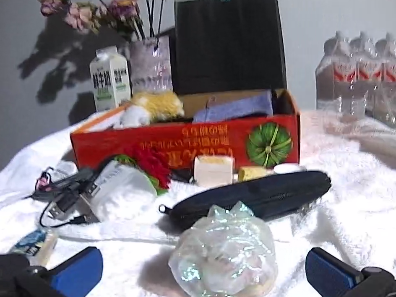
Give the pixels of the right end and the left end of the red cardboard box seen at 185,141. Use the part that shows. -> 299,142 and 71,143
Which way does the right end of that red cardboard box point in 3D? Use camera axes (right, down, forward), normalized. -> x=0.97, y=0.00, z=-0.24
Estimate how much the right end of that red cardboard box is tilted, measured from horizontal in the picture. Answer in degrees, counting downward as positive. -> 0
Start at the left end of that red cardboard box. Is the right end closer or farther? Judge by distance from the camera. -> Closer.
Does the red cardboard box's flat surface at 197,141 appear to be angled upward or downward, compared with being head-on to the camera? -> Down.
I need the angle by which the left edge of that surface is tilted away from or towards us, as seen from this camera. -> 13 degrees away.
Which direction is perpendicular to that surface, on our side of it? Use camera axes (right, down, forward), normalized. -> x=-0.21, y=0.35, z=-0.91
